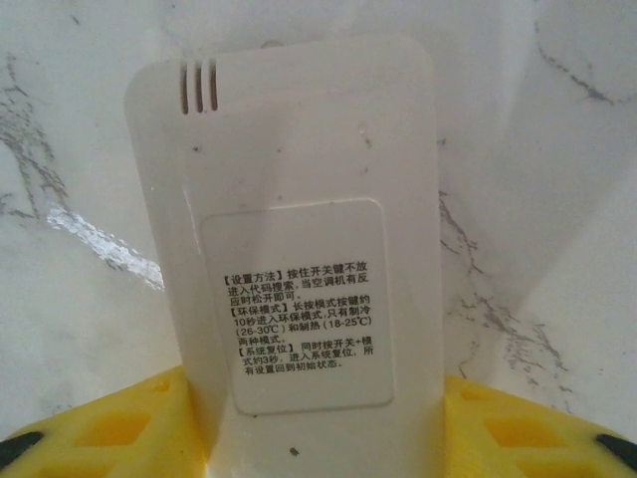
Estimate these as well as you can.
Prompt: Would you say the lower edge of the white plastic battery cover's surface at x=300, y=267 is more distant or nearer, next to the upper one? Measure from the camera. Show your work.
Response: Normal (right, down, forward): (-0.01, 0.24, -0.97)
Result: More distant.

